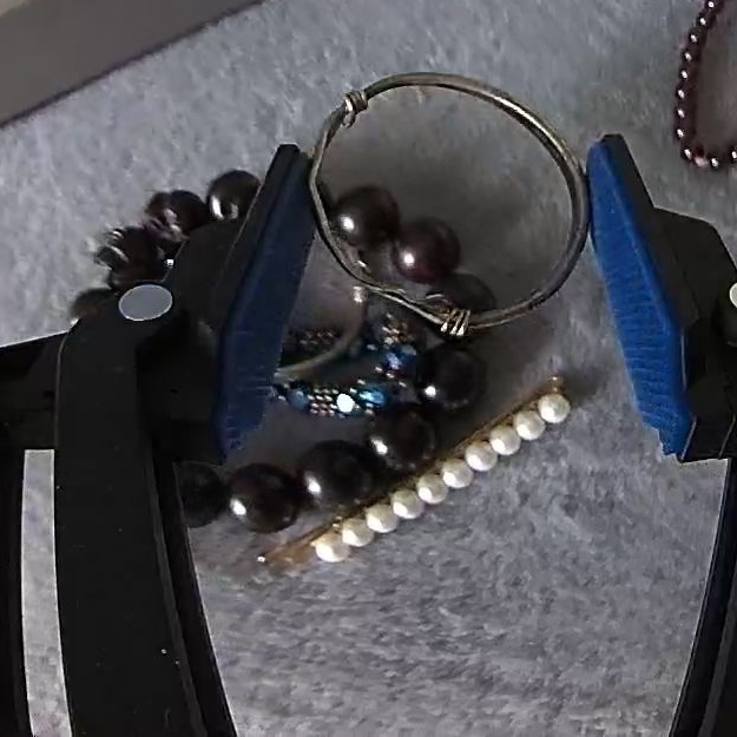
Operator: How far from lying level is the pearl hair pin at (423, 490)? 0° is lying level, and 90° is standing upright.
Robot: 3°
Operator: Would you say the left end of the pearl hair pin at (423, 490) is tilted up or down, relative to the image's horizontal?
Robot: Down
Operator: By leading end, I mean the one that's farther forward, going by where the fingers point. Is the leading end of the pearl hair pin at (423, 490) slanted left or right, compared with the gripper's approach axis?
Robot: Right
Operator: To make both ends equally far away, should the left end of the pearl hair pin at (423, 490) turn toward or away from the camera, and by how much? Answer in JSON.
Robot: {"turn": "toward", "degrees": 3}
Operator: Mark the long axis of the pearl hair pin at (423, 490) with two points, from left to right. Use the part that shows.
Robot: (268, 575) and (569, 390)
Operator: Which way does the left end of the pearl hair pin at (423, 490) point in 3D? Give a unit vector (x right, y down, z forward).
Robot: x=-0.84, y=0.55, z=0.02
